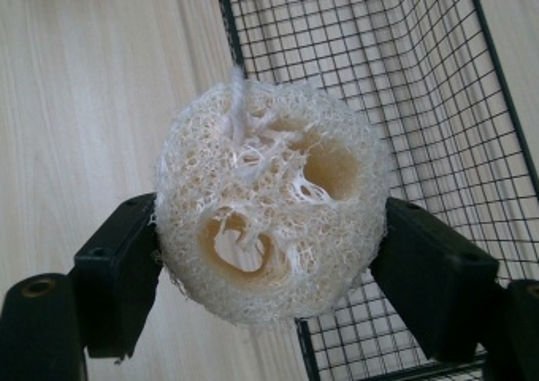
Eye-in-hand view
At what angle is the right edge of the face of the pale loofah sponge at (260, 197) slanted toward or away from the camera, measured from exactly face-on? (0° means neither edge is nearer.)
8 deg away
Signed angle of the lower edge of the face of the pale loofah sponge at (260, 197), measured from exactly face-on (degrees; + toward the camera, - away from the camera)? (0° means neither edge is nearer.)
-7
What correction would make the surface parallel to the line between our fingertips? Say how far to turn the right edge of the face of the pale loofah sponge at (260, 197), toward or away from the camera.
Turn it 3 deg toward the camera
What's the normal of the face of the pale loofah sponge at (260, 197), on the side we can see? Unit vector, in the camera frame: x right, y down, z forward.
[0.16, 0.09, -0.98]
